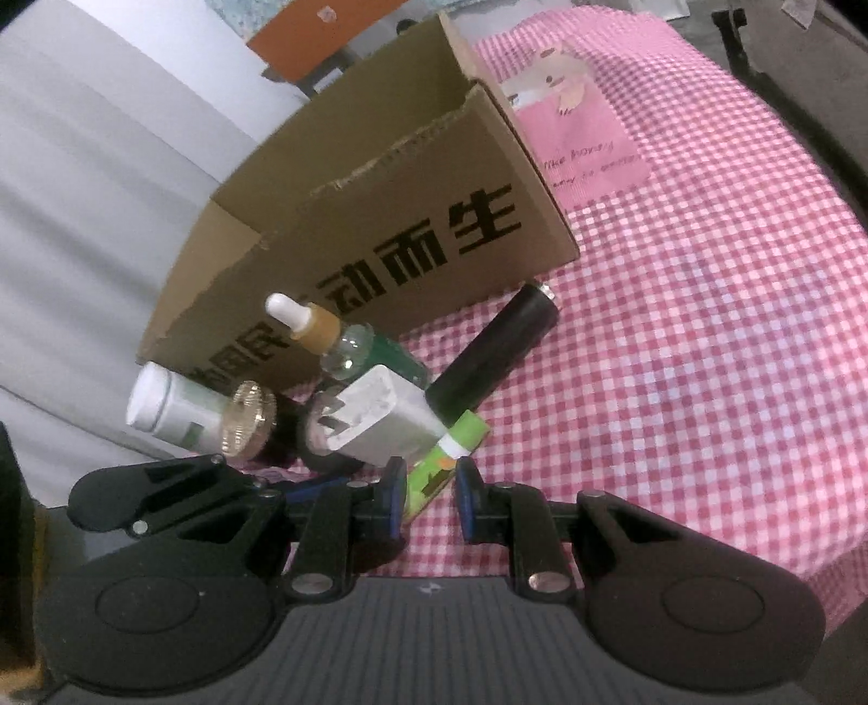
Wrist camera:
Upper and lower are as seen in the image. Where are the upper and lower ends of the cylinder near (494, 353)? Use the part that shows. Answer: (552, 290) and (436, 416)
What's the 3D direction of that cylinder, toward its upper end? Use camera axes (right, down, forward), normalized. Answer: [0.67, -0.73, -0.11]
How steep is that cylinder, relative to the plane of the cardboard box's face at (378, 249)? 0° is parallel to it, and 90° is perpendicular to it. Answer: 33 degrees.
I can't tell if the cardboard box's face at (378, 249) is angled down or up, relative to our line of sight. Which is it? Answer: Down.
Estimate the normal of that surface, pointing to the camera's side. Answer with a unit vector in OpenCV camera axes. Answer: [0.06, 0.87, -0.48]
